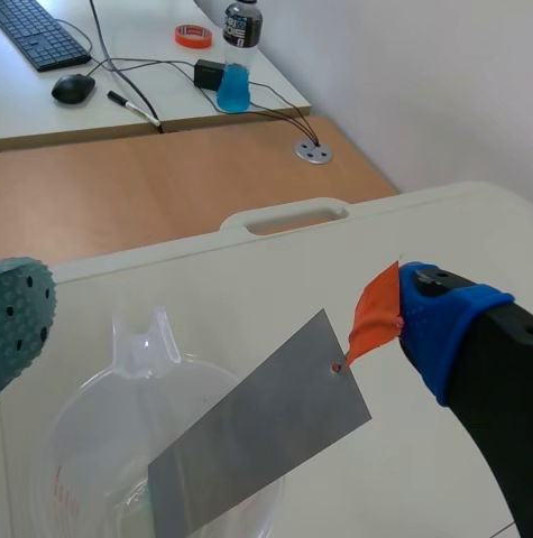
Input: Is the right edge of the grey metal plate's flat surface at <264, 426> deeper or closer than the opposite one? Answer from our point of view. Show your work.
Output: Normal (right, down, forward): x=-0.72, y=-0.18, z=-0.67
Result: closer
